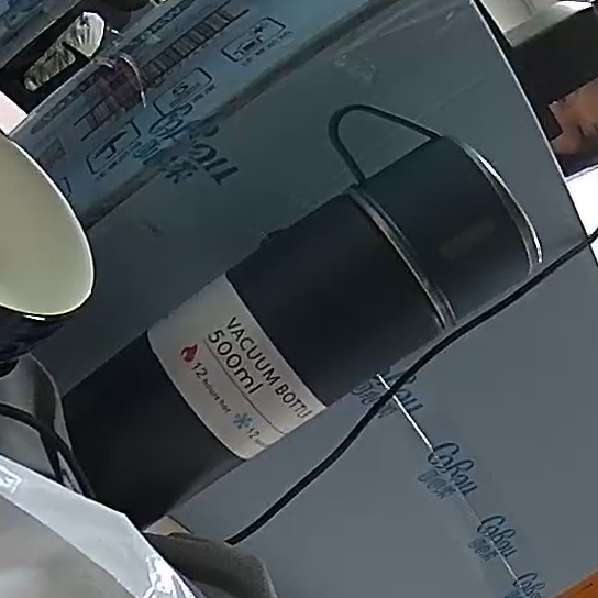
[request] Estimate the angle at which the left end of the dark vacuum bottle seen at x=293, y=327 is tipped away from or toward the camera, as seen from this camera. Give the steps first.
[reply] Ends: left x=83, y=480; right x=507, y=187
Axis, right to left (right, down, forward): [-0.81, 0.59, 0.02]
Result: 3° away from the camera.
